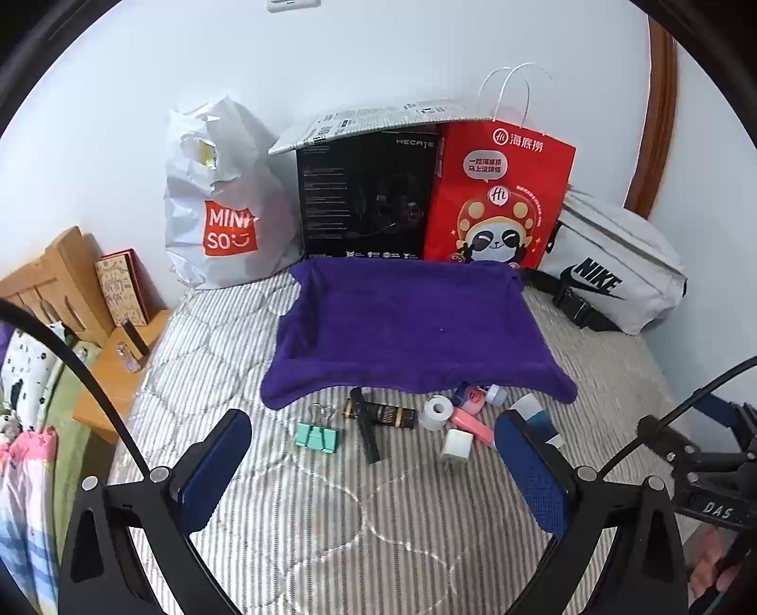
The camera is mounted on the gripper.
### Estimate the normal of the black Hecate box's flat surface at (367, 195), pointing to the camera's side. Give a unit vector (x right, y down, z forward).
x=0.05, y=0.67, z=-0.74

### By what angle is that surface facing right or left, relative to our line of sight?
1 deg right.

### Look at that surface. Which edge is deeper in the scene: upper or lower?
The lower edge.

